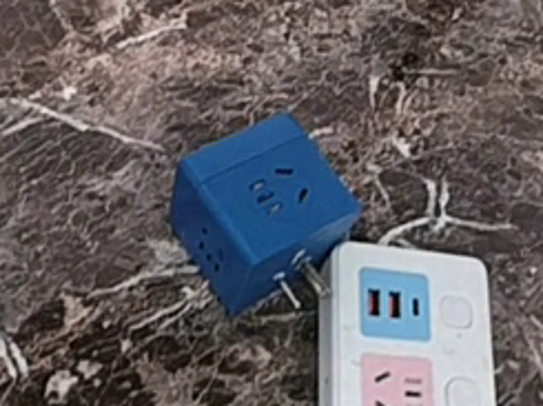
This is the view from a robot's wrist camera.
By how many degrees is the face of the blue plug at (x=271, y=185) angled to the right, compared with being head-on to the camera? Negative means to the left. 12
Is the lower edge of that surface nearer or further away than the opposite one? Nearer.
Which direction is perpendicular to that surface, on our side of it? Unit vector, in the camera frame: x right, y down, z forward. (0.18, -0.48, -0.86)
